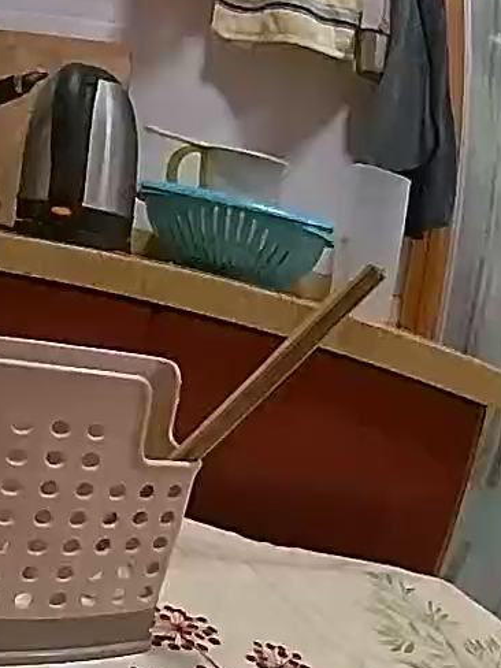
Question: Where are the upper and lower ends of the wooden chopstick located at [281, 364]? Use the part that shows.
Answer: [375, 265] and [182, 460]

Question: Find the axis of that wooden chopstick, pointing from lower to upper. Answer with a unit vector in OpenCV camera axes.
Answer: [0.69, -0.69, -0.22]

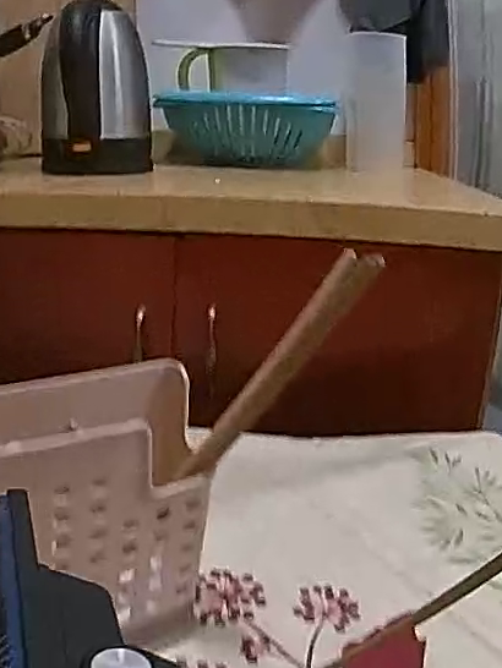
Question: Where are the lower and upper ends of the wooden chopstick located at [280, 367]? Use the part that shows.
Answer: [183, 481] and [372, 249]

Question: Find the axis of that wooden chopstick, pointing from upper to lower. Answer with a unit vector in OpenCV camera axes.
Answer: [-0.55, 0.71, 0.44]

